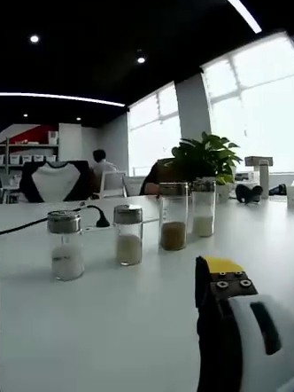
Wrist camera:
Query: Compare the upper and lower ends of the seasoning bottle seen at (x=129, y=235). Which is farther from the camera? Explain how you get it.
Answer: Ends: upper (x=127, y=205); lower (x=130, y=265)
Axis, lower to upper (right, down, forward): [-0.06, -0.99, -0.10]
Result: The lower end.
